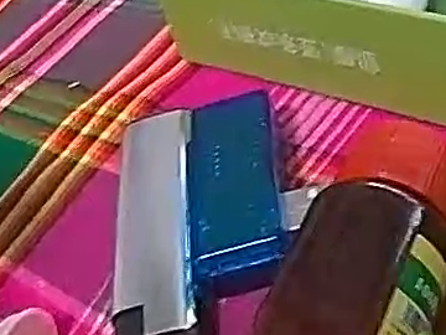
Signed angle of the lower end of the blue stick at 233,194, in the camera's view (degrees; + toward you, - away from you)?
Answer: 41
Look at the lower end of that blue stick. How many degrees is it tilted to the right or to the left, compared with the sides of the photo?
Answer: 3 degrees right
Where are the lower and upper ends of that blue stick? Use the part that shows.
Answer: 240,297 and 229,91
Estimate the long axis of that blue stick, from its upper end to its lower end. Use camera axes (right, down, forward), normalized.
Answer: x=0.03, y=0.74, z=-0.67
